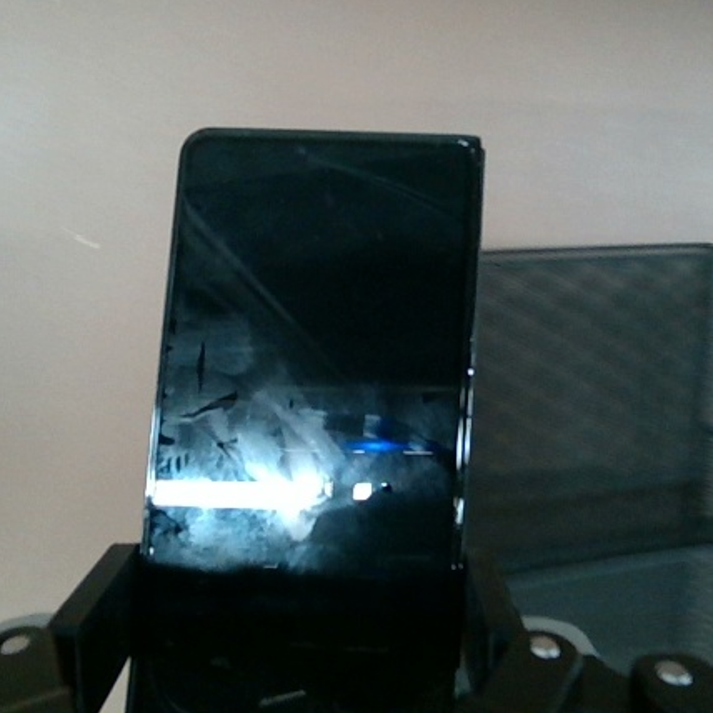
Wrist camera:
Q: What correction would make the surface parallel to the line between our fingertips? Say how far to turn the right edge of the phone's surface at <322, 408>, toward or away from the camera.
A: Turn it 2 degrees away from the camera
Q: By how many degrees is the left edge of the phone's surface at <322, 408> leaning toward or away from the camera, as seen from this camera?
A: 4 degrees away
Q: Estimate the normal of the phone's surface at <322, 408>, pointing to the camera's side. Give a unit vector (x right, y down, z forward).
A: x=-0.01, y=-0.06, z=-1.00
